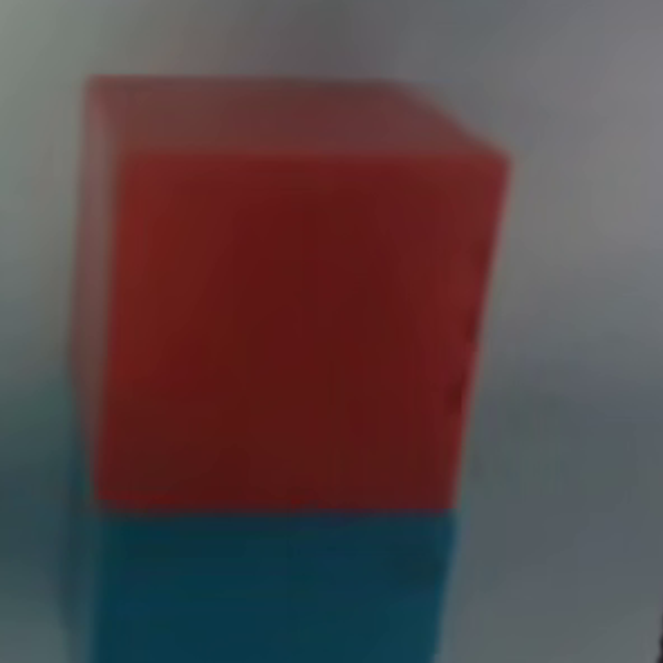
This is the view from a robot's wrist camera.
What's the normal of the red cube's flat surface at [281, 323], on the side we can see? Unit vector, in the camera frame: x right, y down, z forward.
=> x=0.28, y=0.35, z=-0.90
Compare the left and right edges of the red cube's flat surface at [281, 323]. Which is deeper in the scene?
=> right
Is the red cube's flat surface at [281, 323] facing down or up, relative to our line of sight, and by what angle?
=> down by 21 degrees
